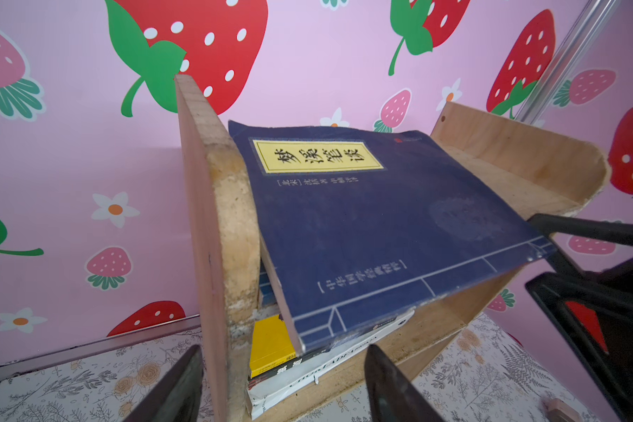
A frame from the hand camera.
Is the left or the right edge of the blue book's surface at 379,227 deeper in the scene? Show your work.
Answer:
Normal (right, down, forward): (0.27, -0.72, -0.65)
Result: The right edge.
